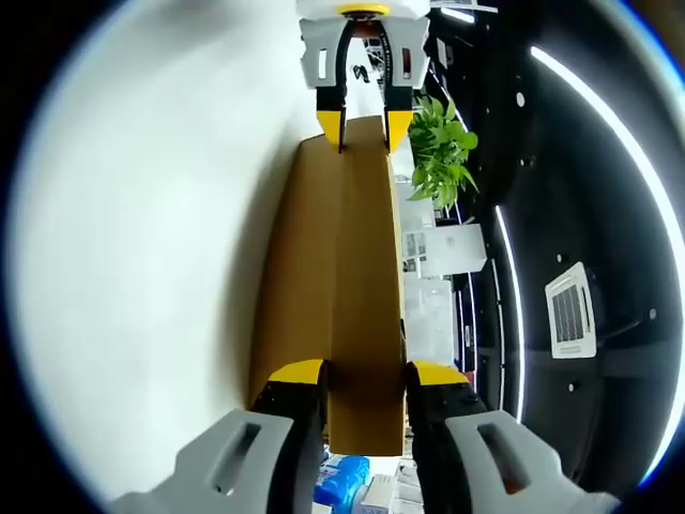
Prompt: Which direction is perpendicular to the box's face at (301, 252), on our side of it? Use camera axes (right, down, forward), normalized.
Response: x=-0.49, y=-0.42, z=-0.77

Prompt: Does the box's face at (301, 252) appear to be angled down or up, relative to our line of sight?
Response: Up.

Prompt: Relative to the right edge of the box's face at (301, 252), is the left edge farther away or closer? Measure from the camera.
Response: Farther away.

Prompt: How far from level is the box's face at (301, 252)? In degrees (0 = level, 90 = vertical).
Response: 83°.

